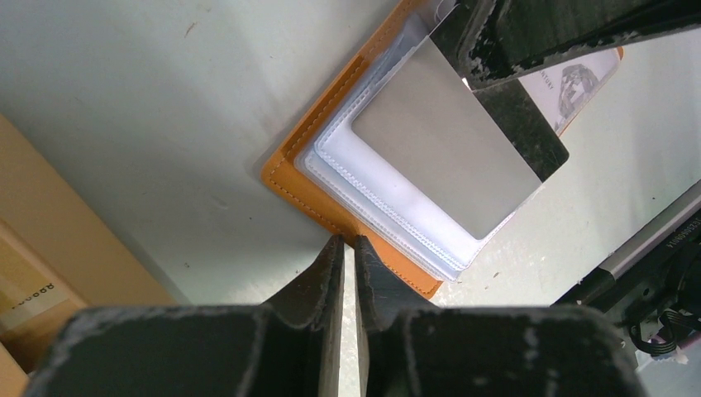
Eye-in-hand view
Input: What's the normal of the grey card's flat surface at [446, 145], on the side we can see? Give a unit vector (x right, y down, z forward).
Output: x=0.22, y=0.39, z=-0.90
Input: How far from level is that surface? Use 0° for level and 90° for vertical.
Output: 10°
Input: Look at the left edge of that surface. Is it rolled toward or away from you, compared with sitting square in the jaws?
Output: toward me
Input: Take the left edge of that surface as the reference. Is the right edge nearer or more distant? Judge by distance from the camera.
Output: more distant
